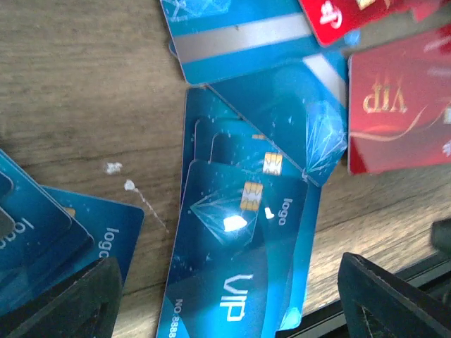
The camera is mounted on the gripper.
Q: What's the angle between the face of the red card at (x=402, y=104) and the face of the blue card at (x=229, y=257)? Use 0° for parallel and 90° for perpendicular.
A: 2°
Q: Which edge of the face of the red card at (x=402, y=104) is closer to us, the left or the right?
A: The left edge
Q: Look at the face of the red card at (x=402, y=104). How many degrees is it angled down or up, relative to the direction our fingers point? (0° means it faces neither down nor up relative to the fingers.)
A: Up by 18°
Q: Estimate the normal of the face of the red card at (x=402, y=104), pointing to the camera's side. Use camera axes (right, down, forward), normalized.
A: [0.37, 0.10, -0.92]
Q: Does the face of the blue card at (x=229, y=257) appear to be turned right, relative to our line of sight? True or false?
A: True
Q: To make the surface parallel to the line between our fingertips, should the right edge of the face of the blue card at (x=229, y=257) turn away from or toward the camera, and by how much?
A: Turn it toward the camera by 20°
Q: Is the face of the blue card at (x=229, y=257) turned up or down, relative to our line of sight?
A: Down
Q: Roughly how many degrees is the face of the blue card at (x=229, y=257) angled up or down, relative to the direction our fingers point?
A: Up by 17°
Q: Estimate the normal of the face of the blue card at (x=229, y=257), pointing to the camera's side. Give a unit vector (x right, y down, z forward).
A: [0.33, 0.11, -0.94]
